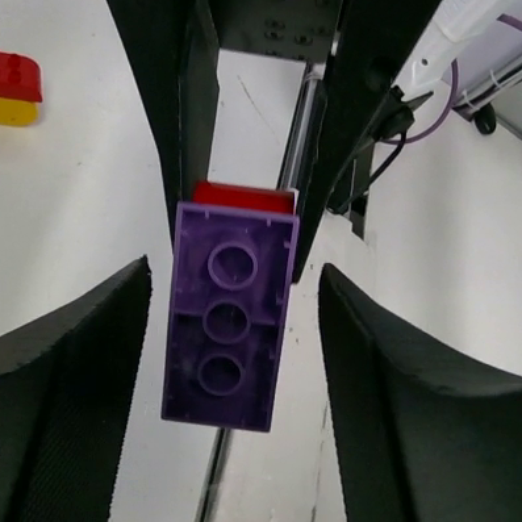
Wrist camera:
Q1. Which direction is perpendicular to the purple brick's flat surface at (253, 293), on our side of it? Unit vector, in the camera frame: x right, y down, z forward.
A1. (-0.02, 0.29, -0.96)

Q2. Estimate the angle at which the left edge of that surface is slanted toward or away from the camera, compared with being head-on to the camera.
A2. away from the camera by 2°

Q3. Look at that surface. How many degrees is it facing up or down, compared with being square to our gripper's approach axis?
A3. up by 39°

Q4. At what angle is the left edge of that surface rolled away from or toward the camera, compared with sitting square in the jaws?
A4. away from the camera by 1°

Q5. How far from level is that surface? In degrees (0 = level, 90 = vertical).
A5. 51°

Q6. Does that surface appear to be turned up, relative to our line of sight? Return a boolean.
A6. false

